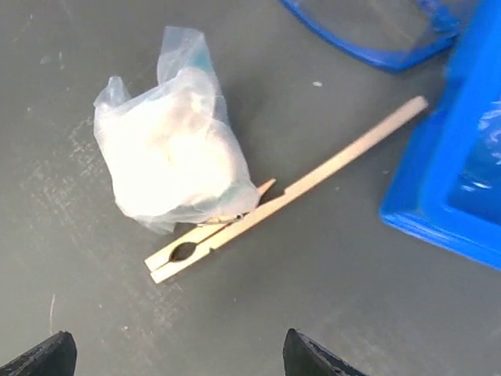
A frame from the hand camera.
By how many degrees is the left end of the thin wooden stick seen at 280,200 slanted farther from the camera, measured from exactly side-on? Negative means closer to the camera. -6
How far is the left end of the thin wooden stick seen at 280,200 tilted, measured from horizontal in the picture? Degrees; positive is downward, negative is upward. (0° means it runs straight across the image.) 33
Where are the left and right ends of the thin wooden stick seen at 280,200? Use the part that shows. 155,282 and 427,103
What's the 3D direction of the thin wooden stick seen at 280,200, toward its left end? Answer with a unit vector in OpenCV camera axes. x=-0.83, y=0.55, z=-0.05
